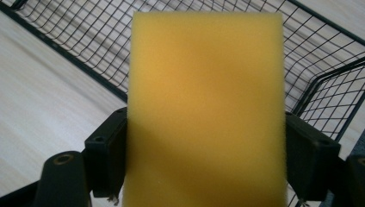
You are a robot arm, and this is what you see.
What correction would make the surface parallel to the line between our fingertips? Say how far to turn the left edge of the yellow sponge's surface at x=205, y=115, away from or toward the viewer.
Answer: Turn it 1 degree toward the viewer.
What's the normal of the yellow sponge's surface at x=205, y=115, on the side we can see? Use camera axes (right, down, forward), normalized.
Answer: (-0.02, -0.04, -1.00)
